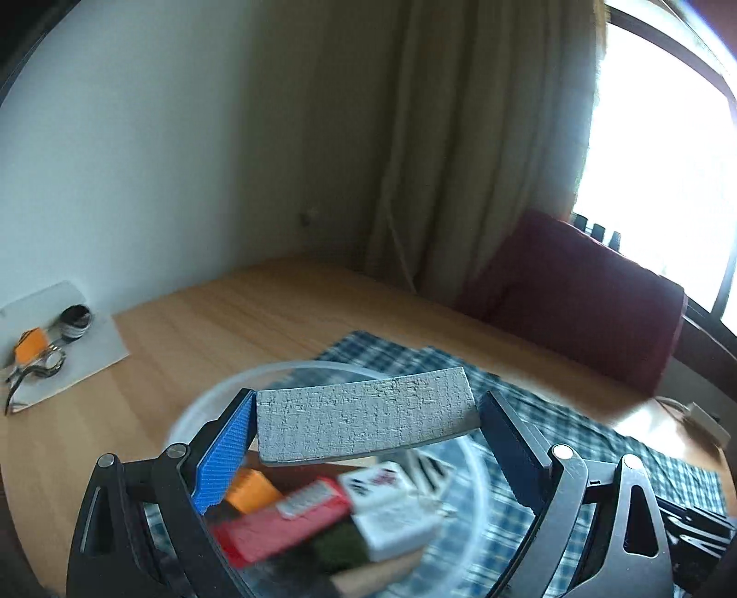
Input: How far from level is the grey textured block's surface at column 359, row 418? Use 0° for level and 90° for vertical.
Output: 25 deg
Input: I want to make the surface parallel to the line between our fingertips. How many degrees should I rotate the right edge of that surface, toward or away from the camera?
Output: turn it 1 deg toward the camera
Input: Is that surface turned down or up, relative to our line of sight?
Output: up
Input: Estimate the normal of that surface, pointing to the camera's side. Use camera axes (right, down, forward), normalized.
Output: x=0.02, y=-0.68, z=-0.73
